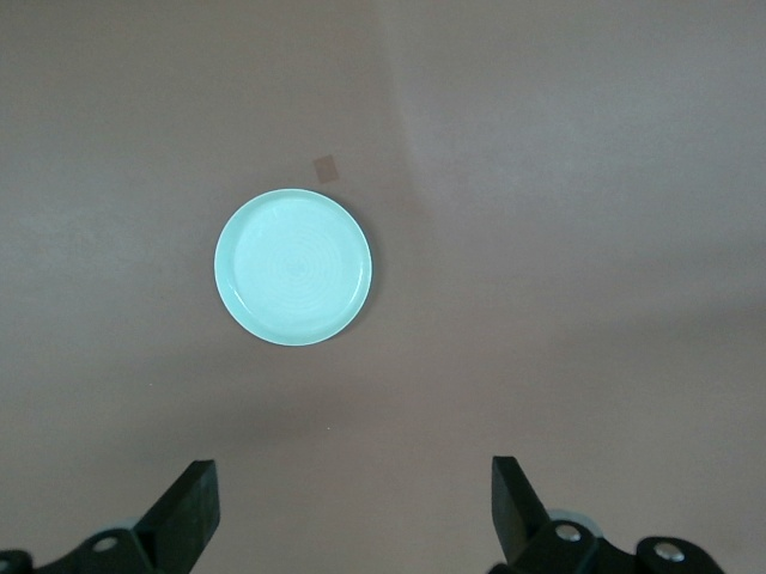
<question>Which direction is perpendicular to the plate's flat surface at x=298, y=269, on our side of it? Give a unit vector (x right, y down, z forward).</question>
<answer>(-0.01, 0.10, -0.99)</answer>
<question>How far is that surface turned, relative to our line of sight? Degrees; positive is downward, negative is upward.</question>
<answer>4</answer>
